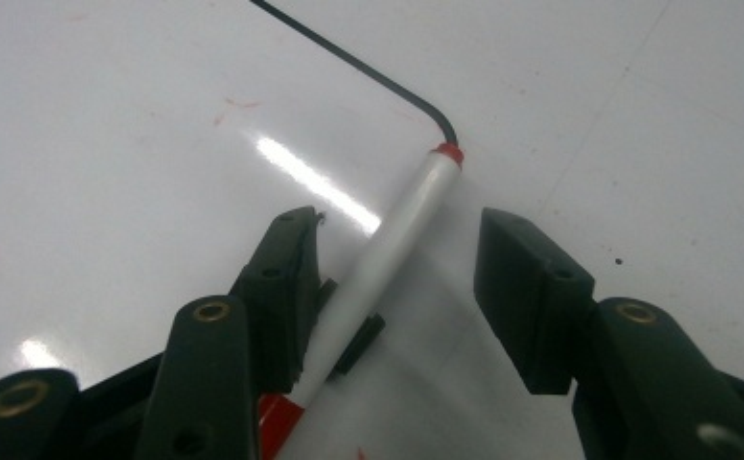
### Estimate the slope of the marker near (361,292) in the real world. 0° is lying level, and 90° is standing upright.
2°

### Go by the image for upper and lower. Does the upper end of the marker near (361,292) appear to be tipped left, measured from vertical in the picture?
no

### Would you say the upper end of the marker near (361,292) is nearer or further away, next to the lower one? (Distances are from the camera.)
further away

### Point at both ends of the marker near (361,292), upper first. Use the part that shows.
(453,144) and (259,456)

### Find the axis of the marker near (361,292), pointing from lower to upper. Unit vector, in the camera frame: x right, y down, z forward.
[0.50, -0.75, 0.43]

